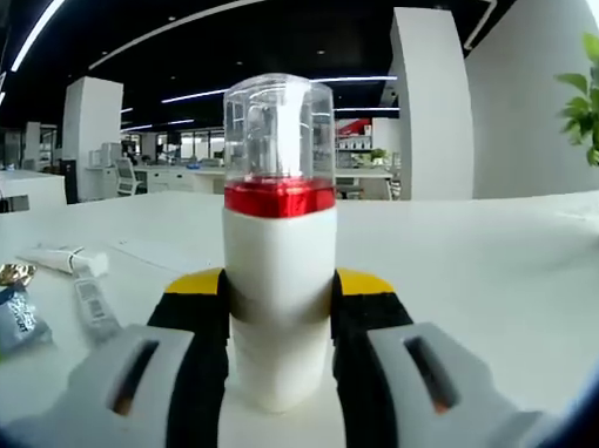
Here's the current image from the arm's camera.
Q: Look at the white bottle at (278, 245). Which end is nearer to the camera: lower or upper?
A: Upper.
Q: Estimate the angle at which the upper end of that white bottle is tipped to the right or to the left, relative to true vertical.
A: 0 degrees.
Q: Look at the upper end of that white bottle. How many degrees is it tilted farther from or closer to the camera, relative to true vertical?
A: Farther by 3 degrees.
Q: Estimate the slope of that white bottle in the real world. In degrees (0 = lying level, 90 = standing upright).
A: 87 degrees.
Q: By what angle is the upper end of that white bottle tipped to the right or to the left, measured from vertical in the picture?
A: 0 degrees.
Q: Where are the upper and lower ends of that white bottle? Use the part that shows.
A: (279, 74) and (277, 412)
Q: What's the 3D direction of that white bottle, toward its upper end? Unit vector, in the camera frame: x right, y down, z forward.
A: x=0.02, y=-0.98, z=-0.22
